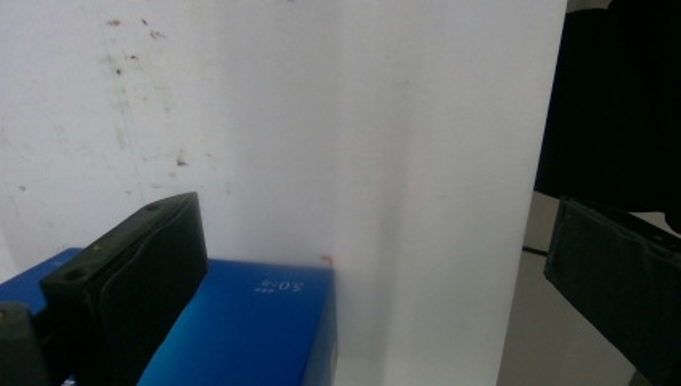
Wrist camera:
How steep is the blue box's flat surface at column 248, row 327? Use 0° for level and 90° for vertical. 88°
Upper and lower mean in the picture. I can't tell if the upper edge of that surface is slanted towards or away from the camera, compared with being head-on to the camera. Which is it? away
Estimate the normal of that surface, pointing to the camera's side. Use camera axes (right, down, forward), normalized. (0.00, -0.92, -0.39)
